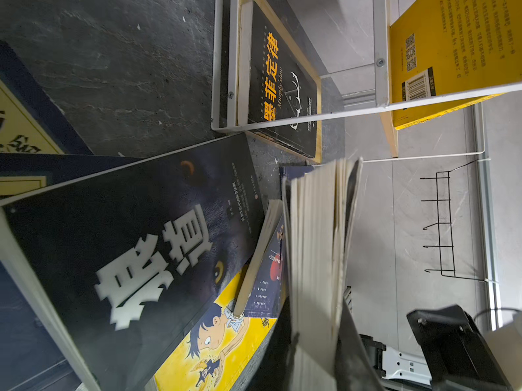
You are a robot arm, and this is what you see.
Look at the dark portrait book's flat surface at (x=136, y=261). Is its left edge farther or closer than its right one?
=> closer
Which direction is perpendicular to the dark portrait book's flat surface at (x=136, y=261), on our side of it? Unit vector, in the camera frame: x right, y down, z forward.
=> [0.88, -0.02, -0.47]
